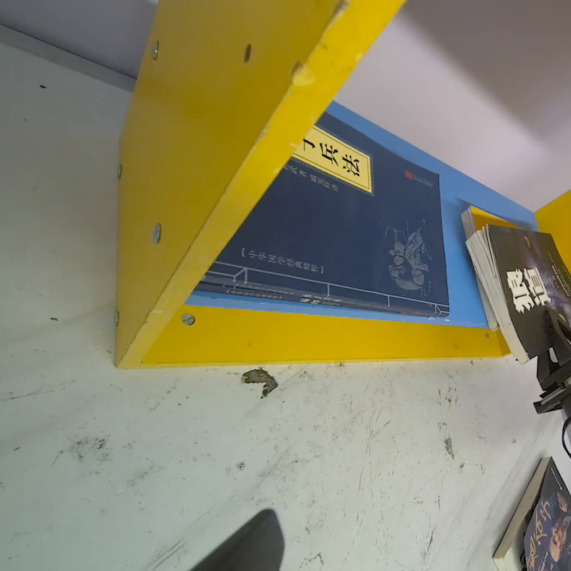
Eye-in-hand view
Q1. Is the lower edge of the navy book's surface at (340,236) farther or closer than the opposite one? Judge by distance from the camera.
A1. closer

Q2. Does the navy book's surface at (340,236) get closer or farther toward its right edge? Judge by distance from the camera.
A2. farther

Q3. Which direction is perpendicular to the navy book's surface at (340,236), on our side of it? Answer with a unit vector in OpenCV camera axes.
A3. x=0.41, y=-0.27, z=-0.87

